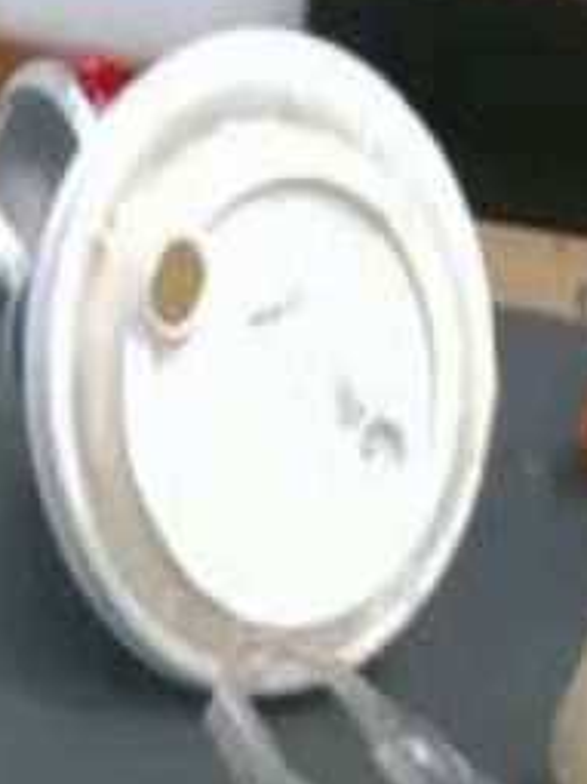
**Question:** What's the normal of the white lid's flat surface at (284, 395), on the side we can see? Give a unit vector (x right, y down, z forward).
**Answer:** x=0.38, y=-0.03, z=-0.93

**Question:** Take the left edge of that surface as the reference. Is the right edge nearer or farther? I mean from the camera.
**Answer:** farther

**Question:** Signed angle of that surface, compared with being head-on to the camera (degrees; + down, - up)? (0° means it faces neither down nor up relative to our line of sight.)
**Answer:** -2

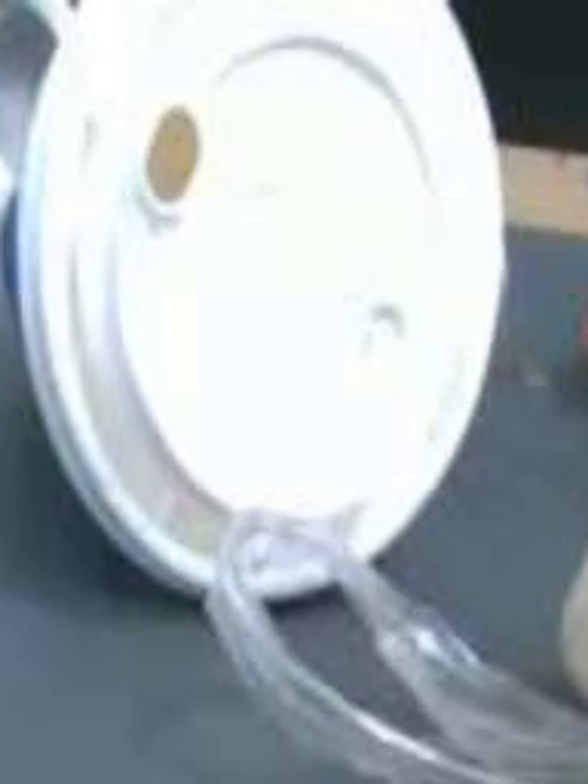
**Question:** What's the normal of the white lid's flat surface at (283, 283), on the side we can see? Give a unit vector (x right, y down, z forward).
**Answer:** x=0.37, y=-0.03, z=-0.93

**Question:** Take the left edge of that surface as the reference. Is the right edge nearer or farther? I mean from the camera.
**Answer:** farther

